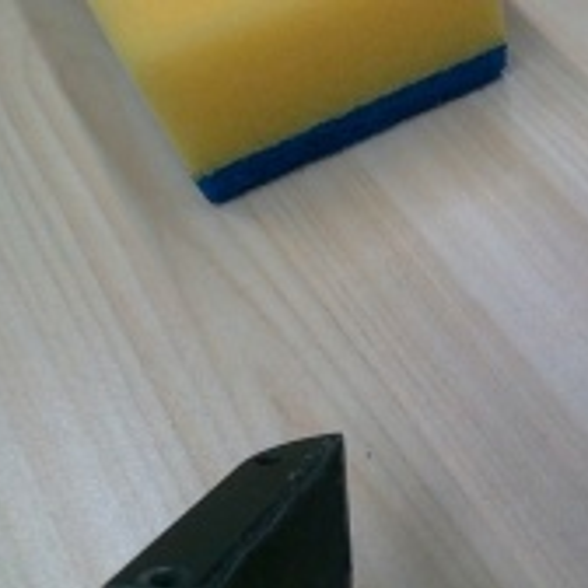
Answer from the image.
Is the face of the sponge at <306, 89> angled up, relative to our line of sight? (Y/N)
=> N
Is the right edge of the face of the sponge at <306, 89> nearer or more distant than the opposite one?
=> More distant
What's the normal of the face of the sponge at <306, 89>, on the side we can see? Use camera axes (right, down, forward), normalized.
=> x=0.39, y=0.70, z=-0.59
